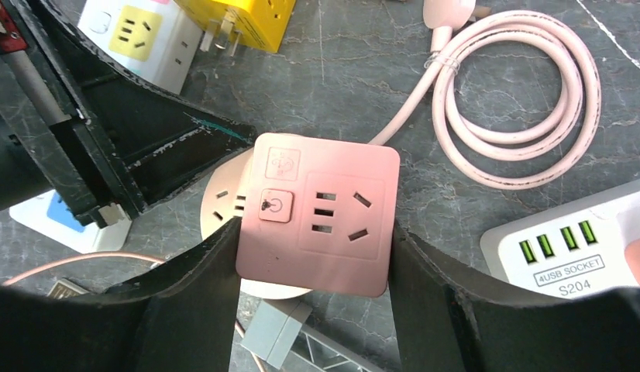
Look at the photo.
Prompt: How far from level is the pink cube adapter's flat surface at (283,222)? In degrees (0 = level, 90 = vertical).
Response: 9°

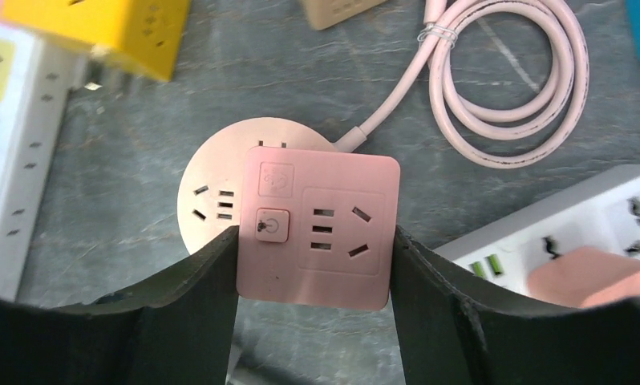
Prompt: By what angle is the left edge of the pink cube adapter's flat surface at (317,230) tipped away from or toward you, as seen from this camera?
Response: 2° away

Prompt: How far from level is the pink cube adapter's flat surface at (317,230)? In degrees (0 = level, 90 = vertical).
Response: 2°

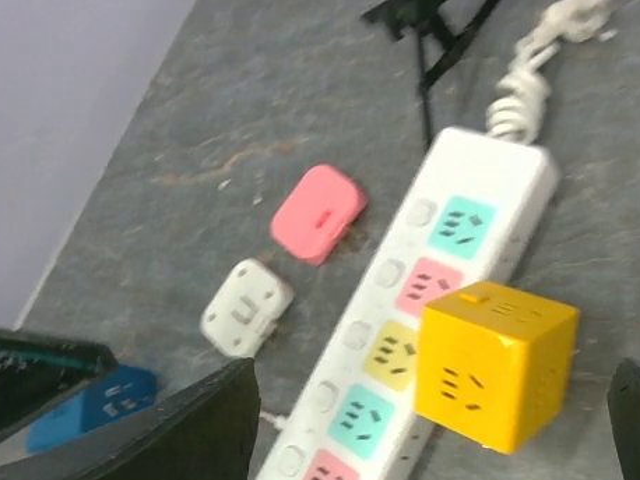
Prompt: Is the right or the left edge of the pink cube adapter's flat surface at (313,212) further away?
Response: Left

